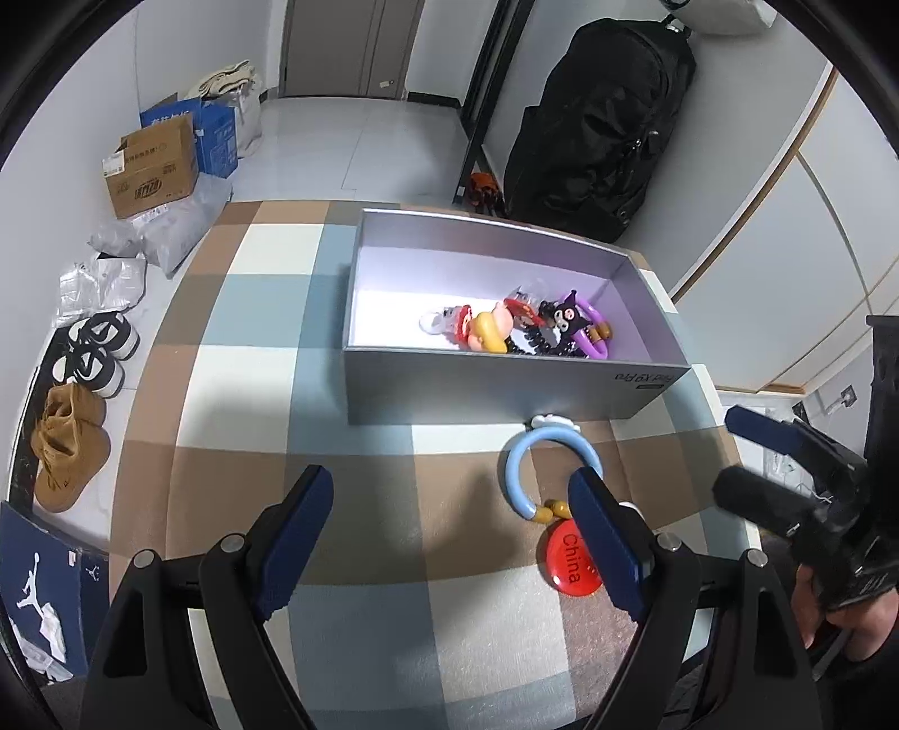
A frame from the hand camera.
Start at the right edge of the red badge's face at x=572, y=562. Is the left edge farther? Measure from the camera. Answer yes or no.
no
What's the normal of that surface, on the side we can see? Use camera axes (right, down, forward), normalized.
[0.27, -0.58, -0.77]
